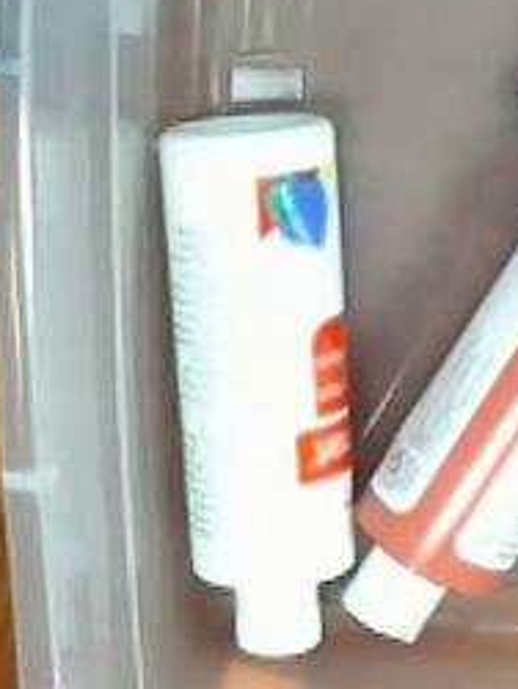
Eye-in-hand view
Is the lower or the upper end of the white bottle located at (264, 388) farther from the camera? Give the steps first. Ends: lower (282, 657); upper (247, 112)
Axis, upper to lower (right, down, forward): [0.06, 0.91, 0.40]
Result: Lower.
